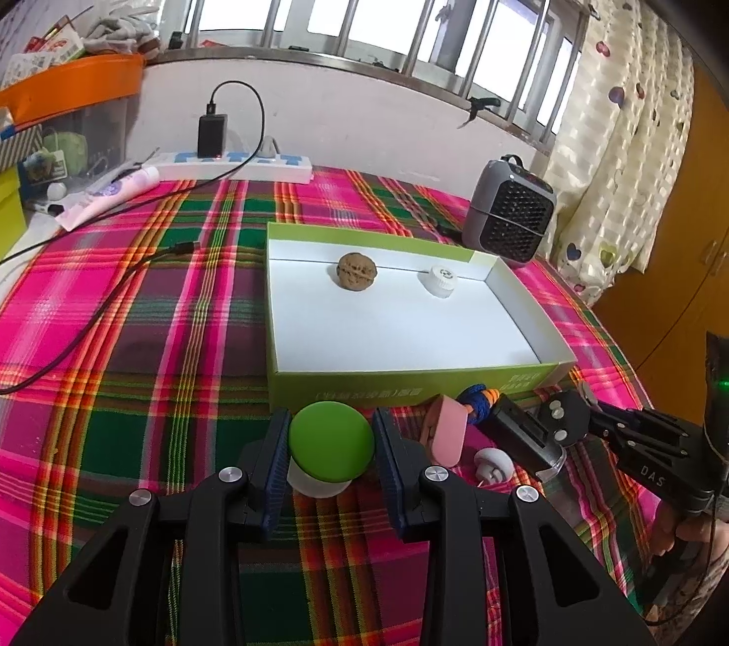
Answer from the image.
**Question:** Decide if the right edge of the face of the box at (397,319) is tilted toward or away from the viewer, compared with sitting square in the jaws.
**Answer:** Away.

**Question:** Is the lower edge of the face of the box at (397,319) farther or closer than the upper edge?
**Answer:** Closer.

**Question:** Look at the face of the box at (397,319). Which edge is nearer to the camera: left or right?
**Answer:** Left.

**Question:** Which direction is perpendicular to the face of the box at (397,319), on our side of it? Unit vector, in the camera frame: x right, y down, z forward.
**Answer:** x=0.28, y=-0.70, z=-0.66

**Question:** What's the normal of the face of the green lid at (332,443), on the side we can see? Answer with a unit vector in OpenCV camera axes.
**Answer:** x=0.27, y=-0.62, z=-0.73

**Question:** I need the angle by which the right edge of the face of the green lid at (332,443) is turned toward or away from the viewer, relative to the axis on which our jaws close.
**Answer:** Away by 10 degrees.

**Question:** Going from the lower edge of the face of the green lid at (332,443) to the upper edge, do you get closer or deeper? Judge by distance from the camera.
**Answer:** Deeper.

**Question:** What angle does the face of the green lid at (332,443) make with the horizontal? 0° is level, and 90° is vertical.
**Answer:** 6 degrees.

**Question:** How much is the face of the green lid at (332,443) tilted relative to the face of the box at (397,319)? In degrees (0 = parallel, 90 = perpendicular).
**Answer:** 6 degrees.

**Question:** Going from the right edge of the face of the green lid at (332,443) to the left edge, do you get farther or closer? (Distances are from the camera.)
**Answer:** Closer.

